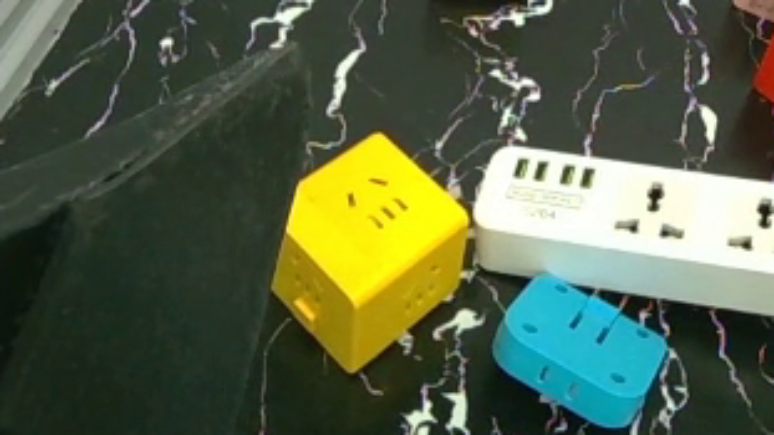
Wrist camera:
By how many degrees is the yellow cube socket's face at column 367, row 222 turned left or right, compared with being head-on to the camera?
Right by 2°

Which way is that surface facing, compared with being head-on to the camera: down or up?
Up

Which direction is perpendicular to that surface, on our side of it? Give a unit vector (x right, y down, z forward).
(0.05, -0.55, -0.84)

